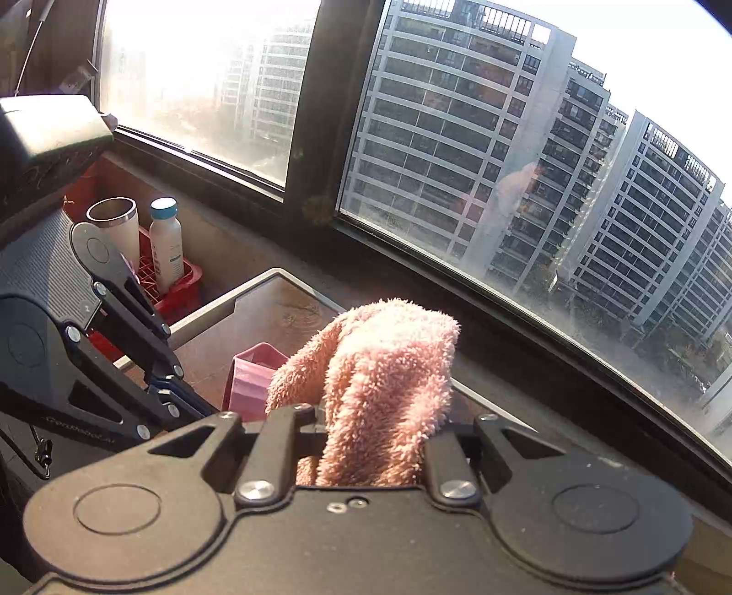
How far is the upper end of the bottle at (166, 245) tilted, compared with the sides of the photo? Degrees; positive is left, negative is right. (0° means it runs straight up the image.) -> 4
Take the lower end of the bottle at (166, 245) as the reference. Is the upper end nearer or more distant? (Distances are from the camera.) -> Nearer.
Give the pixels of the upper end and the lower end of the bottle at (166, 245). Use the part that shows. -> (164, 197) and (171, 293)
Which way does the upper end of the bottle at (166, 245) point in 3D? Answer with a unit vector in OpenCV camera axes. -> [0.22, -0.82, -0.53]
